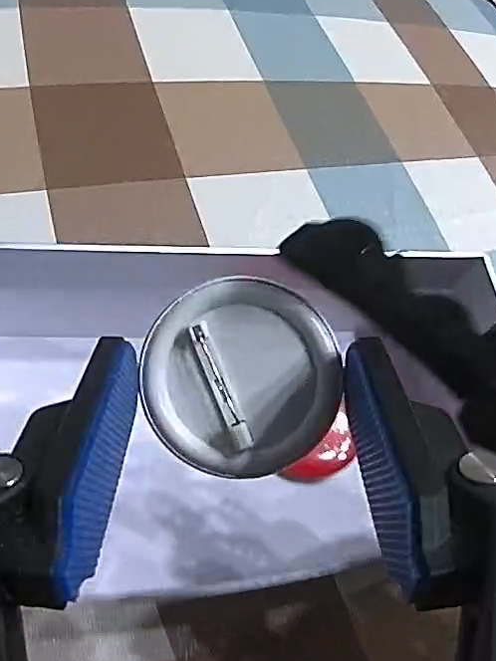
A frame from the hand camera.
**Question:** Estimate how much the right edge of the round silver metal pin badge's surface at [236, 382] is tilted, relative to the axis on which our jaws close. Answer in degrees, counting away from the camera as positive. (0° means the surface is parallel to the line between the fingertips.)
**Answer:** 2

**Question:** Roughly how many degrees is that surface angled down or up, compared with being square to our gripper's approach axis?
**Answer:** up by 31 degrees

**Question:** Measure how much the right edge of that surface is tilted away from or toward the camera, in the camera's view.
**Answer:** away from the camera by 2 degrees

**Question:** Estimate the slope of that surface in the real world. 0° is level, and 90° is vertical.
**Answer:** 27 degrees

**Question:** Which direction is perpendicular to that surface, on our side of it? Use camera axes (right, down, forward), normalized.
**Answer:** (0.06, -0.06, -1.00)

